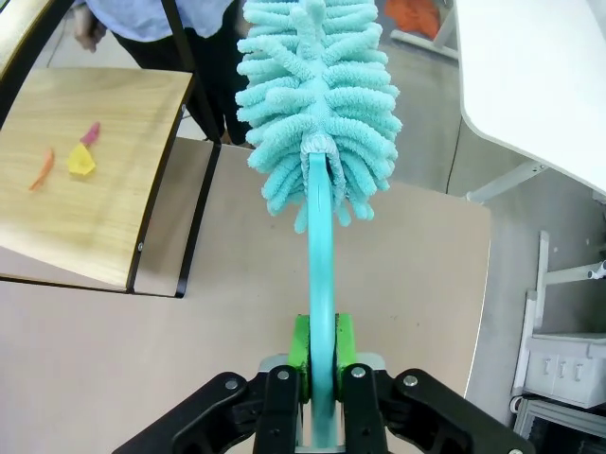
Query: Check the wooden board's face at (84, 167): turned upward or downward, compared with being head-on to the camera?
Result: Up.
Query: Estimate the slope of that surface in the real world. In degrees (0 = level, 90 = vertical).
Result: 0°.
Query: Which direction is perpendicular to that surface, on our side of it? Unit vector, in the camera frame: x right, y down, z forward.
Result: x=0.07, y=-0.21, z=-0.98
